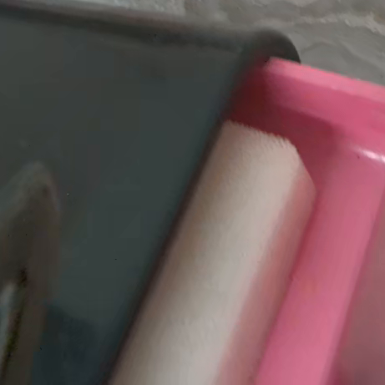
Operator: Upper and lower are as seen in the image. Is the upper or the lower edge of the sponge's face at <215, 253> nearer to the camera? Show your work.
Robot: Normal (right, down, forward): [-0.10, -0.30, -0.95]
Result: lower
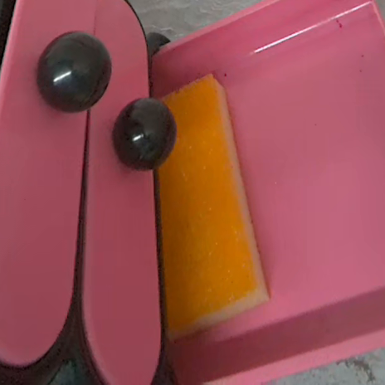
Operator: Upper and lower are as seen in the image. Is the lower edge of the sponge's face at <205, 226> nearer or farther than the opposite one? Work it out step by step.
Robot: Normal (right, down, forward): [-0.51, -0.32, -0.79]
Result: nearer
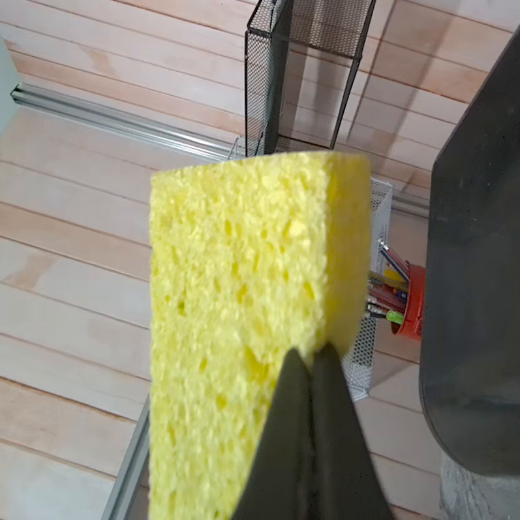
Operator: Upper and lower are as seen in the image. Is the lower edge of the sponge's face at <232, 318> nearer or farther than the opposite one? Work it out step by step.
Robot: Normal (right, down, forward): [-0.76, 0.07, -0.65]
Result: farther
